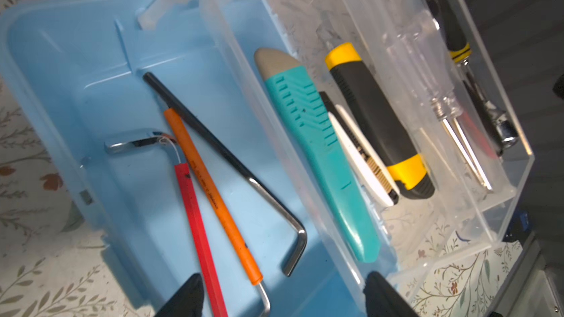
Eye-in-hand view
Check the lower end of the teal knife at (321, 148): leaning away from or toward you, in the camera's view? away from me
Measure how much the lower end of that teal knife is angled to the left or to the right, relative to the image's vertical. to the right by 25 degrees
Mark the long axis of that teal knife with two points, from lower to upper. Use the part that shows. (373, 261) and (271, 41)
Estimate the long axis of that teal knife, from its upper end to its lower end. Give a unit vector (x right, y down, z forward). (0.46, 0.88, 0.10)
